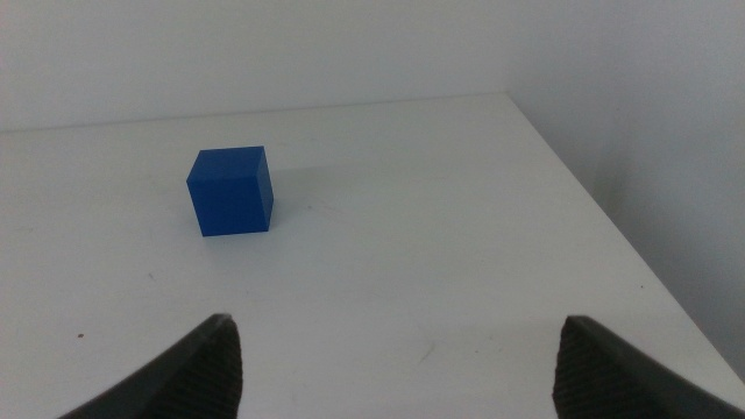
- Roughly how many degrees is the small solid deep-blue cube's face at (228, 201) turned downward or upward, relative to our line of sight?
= Down by 33 deg
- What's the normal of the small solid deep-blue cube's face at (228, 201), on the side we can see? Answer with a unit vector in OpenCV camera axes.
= (0.08, 0.56, -0.83)
